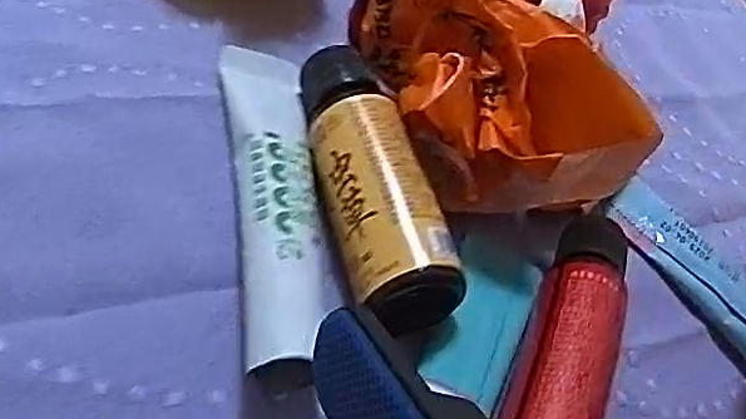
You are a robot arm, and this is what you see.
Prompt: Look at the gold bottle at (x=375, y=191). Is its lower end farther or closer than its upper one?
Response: closer

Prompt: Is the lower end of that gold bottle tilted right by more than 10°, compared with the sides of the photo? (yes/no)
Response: yes

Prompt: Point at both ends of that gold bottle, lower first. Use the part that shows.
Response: (x=421, y=334) and (x=321, y=50)

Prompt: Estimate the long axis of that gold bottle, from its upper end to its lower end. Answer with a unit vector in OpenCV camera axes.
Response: x=0.29, y=0.80, z=-0.52

